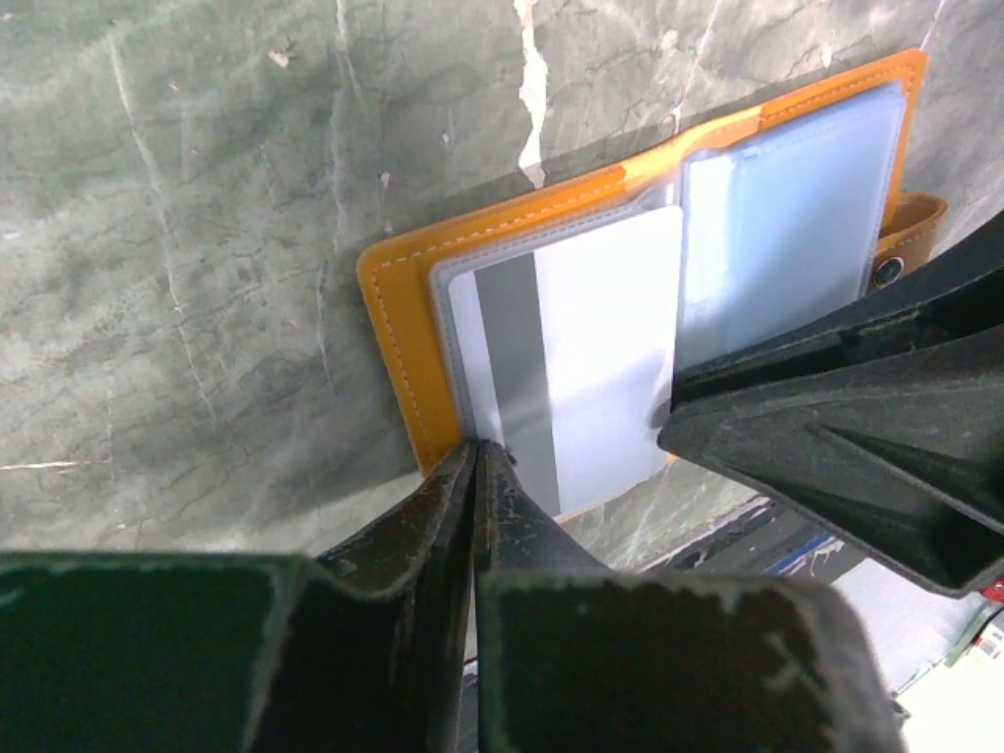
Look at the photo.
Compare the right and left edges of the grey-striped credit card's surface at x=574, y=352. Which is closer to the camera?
left

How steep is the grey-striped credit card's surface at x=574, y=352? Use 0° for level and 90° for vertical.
4 deg

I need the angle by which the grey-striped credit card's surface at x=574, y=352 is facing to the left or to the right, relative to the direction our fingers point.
26 deg right

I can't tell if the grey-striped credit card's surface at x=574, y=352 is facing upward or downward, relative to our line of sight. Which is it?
down

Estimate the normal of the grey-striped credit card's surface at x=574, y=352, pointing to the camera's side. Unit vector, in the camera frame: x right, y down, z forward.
x=0.42, y=0.52, z=-0.75

